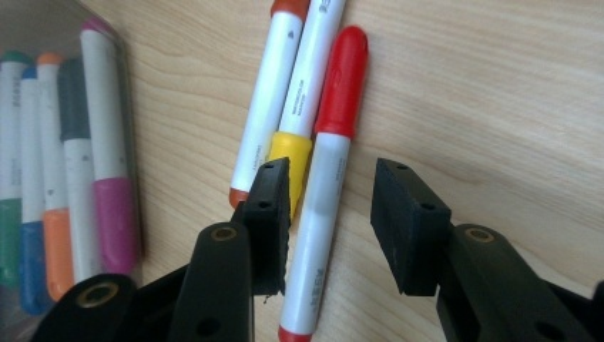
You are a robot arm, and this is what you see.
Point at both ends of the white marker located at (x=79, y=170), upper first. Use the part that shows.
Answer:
(x=70, y=58) and (x=87, y=279)
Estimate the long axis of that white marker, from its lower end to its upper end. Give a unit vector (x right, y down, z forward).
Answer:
[-0.18, -0.97, 0.15]
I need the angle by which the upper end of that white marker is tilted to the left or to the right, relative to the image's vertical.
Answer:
To the left by 4°
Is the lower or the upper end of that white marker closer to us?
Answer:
The lower end
